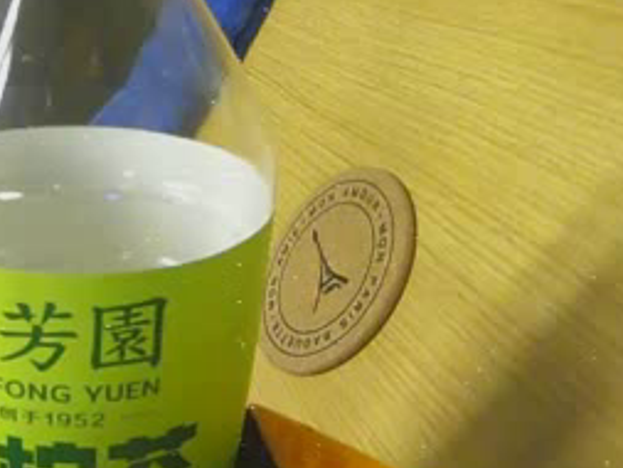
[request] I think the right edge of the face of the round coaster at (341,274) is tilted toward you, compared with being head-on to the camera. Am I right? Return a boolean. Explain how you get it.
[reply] Normal (right, down, forward): [-0.78, -0.35, -0.52]
Result: True
